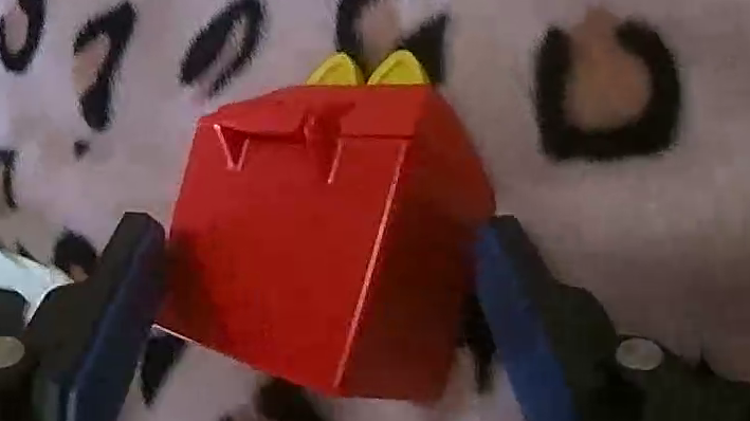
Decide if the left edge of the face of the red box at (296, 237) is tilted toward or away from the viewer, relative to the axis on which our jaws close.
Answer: away
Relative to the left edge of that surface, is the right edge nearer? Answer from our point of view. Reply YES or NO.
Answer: YES
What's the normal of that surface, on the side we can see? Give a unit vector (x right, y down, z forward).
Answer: [-0.46, -0.17, -0.87]
